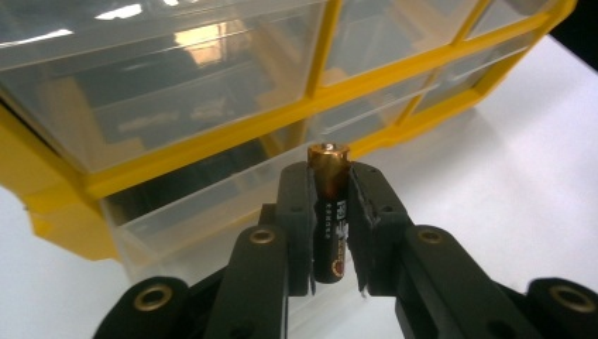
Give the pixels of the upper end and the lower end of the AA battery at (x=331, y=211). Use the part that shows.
(x=332, y=143) and (x=330, y=283)
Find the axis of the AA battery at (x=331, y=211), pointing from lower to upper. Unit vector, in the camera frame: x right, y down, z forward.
[-0.02, -0.96, -0.28]
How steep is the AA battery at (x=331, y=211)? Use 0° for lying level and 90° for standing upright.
44°
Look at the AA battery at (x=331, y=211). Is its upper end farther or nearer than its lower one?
nearer
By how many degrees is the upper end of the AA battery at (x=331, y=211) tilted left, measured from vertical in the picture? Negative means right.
-1
